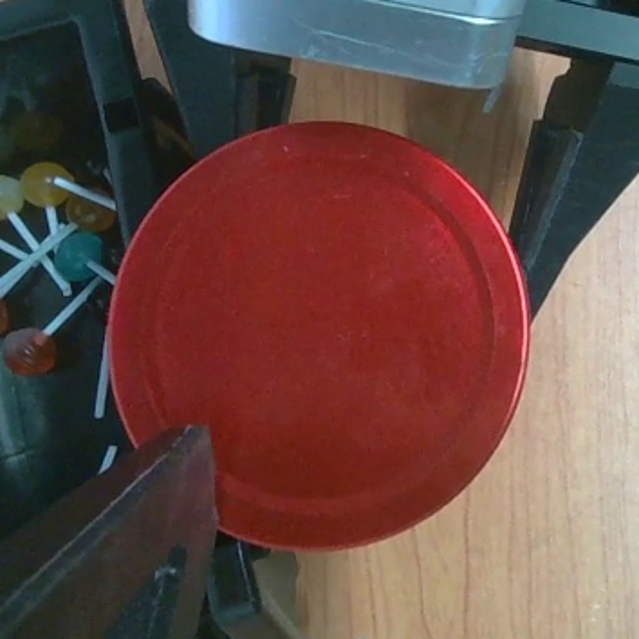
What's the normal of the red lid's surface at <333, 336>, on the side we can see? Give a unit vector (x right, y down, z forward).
x=-0.14, y=-0.04, z=-0.99
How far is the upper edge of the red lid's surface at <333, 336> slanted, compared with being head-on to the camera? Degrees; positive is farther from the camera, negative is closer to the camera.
1
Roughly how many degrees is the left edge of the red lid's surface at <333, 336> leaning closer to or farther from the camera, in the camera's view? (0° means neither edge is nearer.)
7° farther
